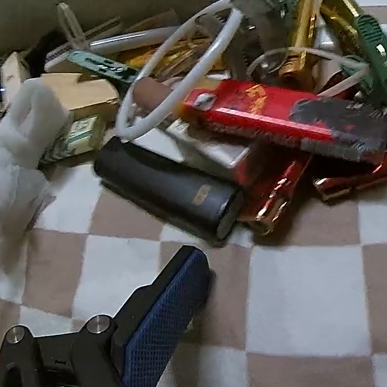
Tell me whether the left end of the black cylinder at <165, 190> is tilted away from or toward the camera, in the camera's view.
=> Away
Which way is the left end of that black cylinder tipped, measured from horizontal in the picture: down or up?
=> Up
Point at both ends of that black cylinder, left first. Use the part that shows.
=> <95, 154> and <237, 222>
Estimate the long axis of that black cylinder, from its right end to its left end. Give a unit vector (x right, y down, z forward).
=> x=-0.76, y=-0.31, z=0.57
